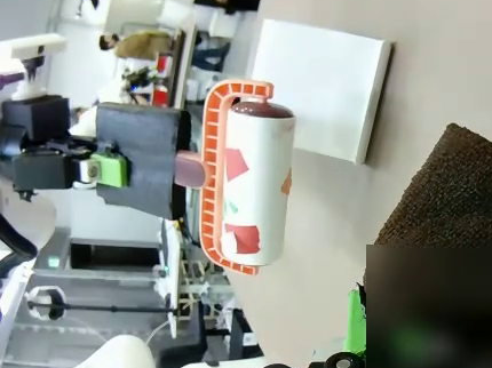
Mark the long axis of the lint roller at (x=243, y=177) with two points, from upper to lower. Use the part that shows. (x=246, y=80) and (x=245, y=274)
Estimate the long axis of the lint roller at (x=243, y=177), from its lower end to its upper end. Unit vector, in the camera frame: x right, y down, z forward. x=0.01, y=-0.96, z=-0.27
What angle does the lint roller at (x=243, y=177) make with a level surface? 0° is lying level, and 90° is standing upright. 7°.
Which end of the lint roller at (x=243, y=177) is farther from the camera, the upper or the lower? Lower.
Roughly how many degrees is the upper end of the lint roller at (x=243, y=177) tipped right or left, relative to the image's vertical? 0°.
